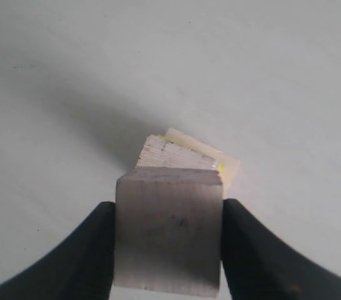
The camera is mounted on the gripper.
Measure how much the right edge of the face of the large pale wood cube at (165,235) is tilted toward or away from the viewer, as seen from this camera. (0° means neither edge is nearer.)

6 degrees toward the viewer

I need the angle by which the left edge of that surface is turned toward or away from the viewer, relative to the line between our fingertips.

7 degrees away from the viewer

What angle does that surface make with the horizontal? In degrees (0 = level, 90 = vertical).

9 degrees

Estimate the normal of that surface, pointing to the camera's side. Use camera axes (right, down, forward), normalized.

x=-0.08, y=0.04, z=-1.00

